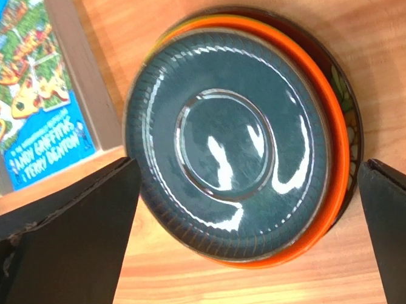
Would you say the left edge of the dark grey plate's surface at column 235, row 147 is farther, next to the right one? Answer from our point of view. yep
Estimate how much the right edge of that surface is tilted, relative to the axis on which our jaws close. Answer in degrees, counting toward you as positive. 26
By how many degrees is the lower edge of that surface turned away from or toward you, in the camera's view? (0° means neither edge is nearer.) 17 degrees away
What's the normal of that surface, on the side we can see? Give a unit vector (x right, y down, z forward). x=-0.54, y=0.26, z=-0.80
